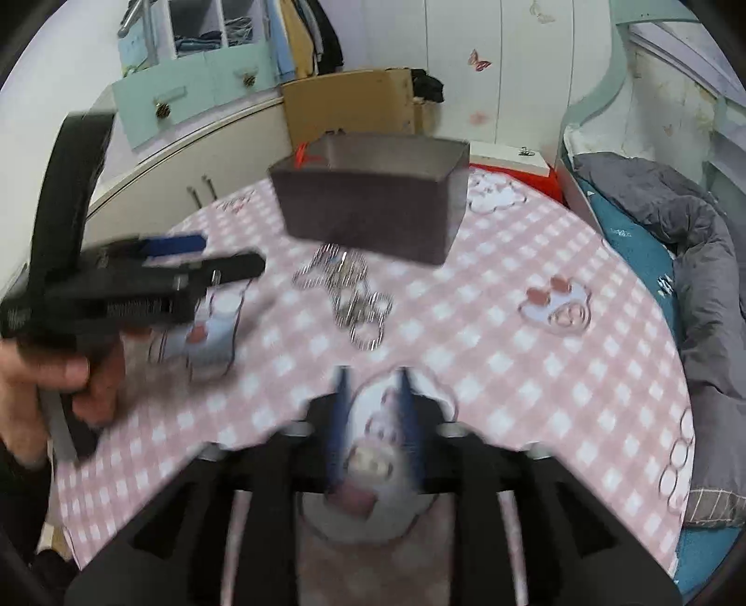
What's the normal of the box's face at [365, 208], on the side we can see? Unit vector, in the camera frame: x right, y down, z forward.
x=-0.42, y=0.70, z=-0.58

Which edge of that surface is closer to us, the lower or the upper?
The upper edge

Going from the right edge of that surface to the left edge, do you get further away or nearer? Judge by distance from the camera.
Further away

